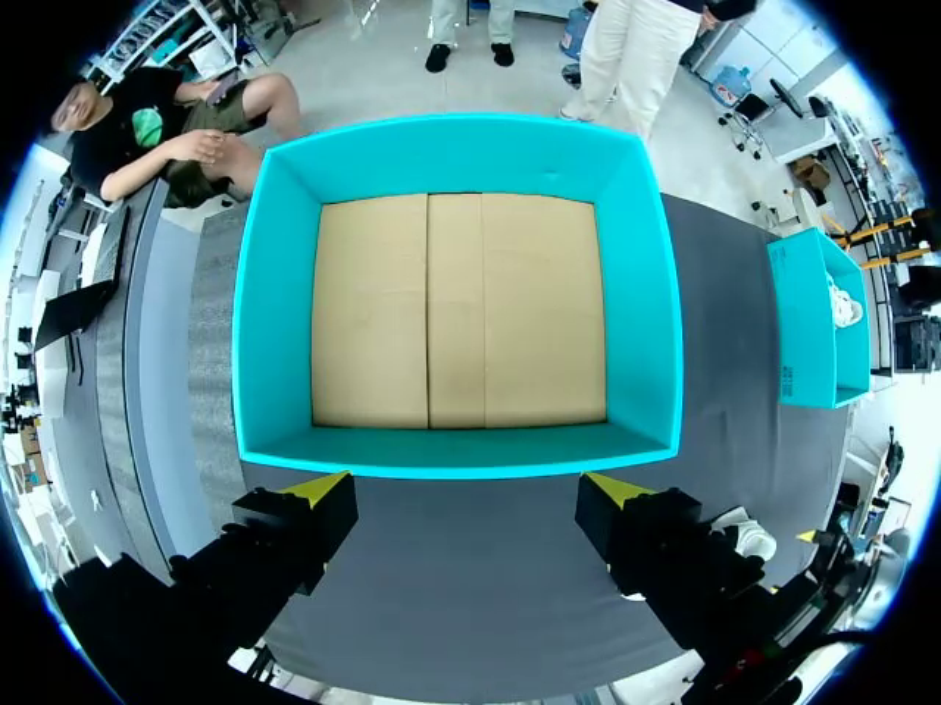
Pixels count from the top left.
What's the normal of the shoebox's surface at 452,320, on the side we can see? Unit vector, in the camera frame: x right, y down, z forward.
x=0.02, y=-0.03, z=-1.00
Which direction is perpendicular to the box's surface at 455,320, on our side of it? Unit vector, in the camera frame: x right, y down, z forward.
x=0.02, y=-0.03, z=-1.00
